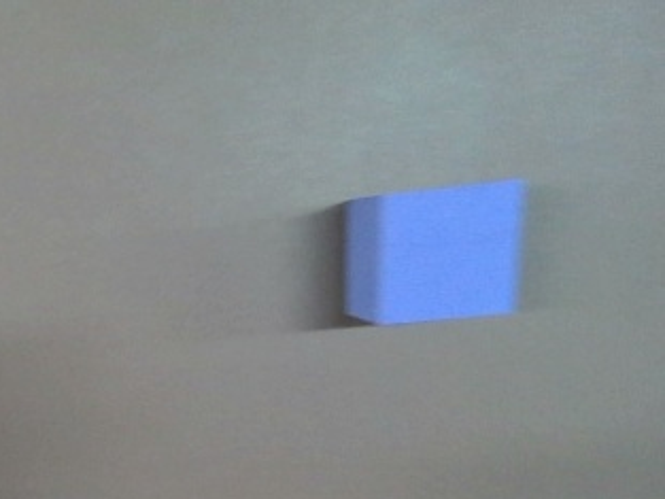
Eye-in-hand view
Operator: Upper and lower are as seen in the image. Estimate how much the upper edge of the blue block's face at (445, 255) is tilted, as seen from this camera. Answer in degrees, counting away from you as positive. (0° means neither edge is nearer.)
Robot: -6
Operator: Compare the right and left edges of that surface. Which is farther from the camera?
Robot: Right.
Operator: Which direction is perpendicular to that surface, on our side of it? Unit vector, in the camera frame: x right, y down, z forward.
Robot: [0.25, 0.09, -0.97]
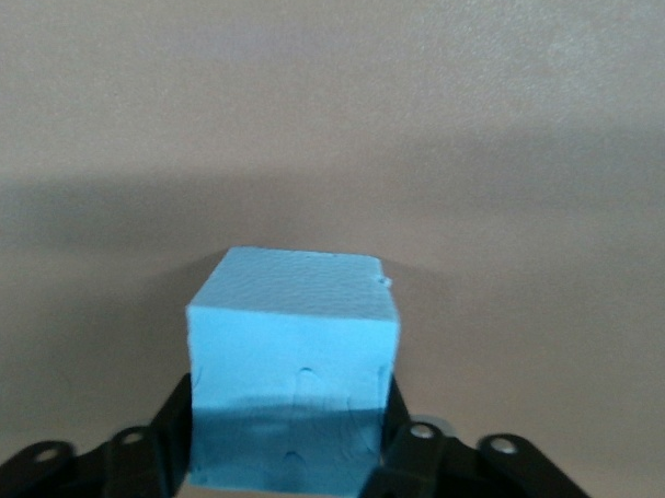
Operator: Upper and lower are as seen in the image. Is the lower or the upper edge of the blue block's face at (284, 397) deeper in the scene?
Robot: Lower.
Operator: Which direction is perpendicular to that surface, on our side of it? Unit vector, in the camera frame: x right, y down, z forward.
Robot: [0.01, 0.28, -0.96]
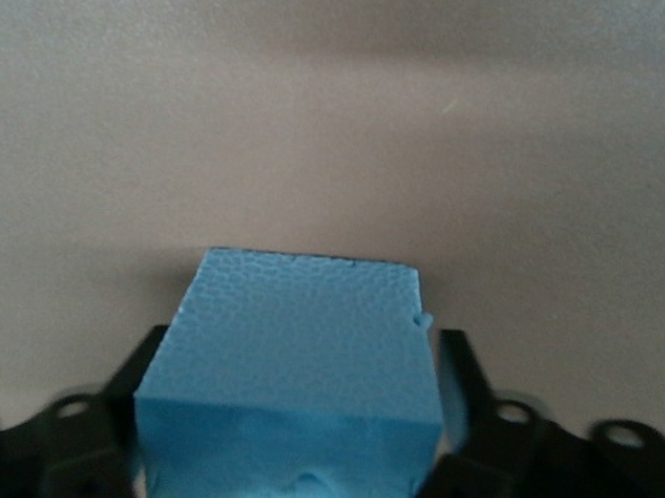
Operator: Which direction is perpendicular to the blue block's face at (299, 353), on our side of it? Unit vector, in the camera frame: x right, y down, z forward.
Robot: [0.07, -0.83, -0.56]
